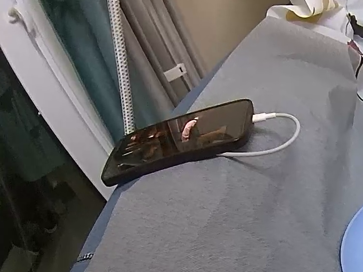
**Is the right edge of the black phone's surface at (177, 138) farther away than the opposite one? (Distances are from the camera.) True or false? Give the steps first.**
Normal (right, down, forward): (-0.39, -0.79, -0.48)
Result: False.

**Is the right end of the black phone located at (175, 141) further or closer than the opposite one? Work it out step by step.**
Ends: right (255, 119); left (99, 170)
Axis, left to right (right, down, forward): (0.91, -0.24, -0.33)
Result: Closer.

